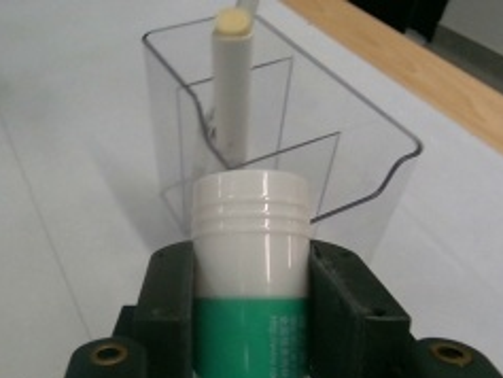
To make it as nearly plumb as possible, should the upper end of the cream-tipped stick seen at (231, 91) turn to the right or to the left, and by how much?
turn it 2° to the right
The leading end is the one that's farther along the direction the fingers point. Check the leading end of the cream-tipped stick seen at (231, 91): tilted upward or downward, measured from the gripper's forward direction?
downward
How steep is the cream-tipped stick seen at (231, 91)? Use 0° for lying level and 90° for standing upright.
79°
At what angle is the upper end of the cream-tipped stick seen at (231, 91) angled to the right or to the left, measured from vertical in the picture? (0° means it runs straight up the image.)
0°
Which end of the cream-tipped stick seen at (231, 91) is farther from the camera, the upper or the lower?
the lower end
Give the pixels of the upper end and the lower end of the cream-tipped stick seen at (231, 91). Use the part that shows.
(231, 7) and (231, 166)
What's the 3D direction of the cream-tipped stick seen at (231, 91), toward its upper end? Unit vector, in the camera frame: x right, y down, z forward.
[0.04, -0.59, -0.81]
